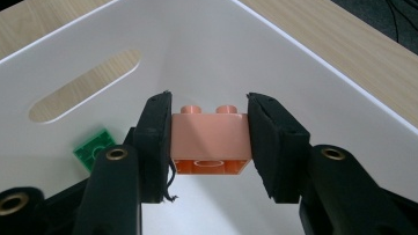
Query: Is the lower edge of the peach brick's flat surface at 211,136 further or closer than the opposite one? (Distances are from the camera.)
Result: Closer
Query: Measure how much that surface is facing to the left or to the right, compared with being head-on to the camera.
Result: Right by 7 degrees
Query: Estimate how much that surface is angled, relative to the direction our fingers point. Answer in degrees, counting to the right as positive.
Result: 1
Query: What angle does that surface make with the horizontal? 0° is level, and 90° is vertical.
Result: 9 degrees
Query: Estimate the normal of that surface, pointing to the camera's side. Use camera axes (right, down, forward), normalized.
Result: x=0.10, y=-0.27, z=-0.96
